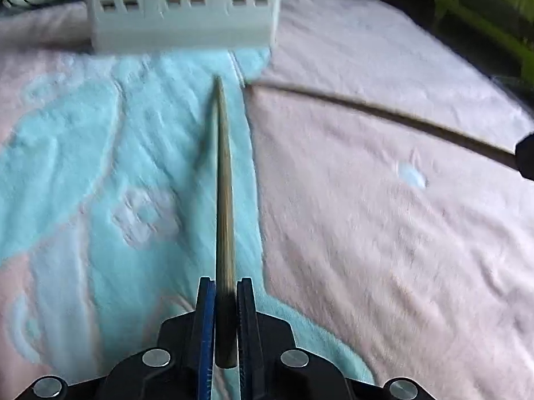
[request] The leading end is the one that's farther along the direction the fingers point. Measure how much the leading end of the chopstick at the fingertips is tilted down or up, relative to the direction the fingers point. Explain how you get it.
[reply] Ends: upper <222, 75>; lower <227, 368>
Axis, lower to upper (right, down, forward): x=-0.10, y=-0.65, z=0.75
Fingers: x=-0.12, y=-0.27, z=0.96
Result: up by 25°
